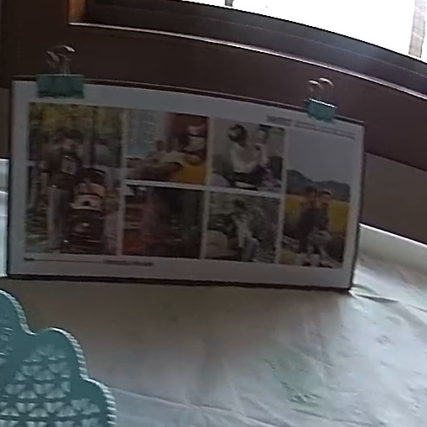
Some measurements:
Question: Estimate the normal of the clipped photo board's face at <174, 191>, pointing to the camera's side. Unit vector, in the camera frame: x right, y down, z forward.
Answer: x=0.37, y=0.09, z=-0.93

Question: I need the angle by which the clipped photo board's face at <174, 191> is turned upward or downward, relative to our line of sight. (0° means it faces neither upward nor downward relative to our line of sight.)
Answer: down by 3 degrees

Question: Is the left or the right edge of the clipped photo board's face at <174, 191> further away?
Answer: right

